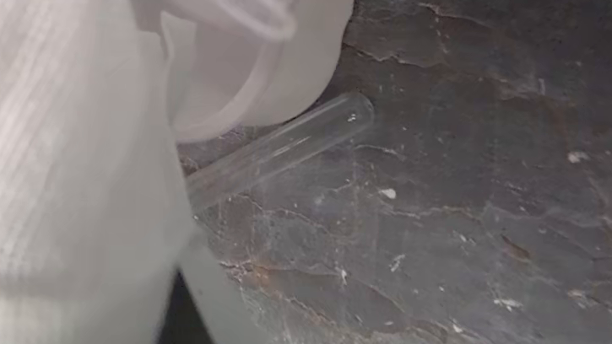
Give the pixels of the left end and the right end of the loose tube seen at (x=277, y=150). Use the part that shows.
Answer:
(x=188, y=196) and (x=372, y=102)
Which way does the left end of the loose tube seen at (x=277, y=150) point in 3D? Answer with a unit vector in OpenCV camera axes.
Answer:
x=-0.78, y=0.39, z=0.50
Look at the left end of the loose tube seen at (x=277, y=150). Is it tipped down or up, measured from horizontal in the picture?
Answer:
down
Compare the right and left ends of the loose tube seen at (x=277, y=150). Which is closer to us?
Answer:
right
